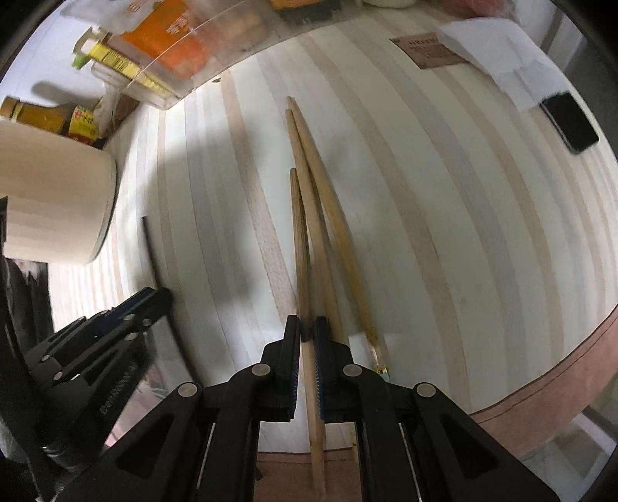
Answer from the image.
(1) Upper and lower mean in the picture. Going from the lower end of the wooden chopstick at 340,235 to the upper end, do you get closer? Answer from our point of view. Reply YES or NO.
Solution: NO
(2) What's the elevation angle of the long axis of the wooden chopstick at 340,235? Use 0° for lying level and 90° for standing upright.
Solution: 0 degrees
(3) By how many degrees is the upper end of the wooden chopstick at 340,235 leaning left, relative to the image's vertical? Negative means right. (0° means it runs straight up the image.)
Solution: 18
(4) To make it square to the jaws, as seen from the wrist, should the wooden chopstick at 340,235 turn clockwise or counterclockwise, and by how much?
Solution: Turn it 18 degrees clockwise
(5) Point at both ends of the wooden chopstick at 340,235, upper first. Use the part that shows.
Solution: 289,96 and 382,377
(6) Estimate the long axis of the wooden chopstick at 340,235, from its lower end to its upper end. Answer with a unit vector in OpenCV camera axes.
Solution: [-0.29, -0.94, 0.16]
